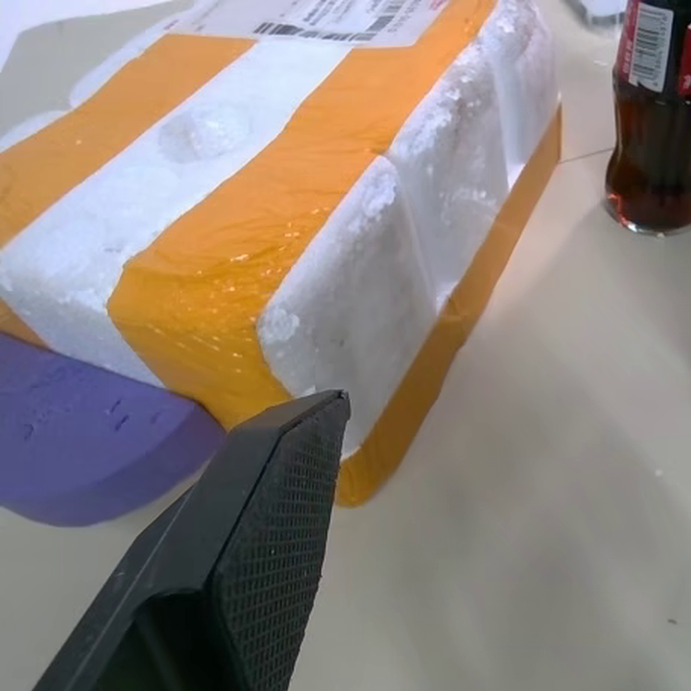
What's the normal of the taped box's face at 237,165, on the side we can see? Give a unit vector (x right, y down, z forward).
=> x=-0.26, y=-0.61, z=-0.75
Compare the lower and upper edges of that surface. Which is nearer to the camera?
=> lower
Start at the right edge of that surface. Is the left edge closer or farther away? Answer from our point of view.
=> farther away
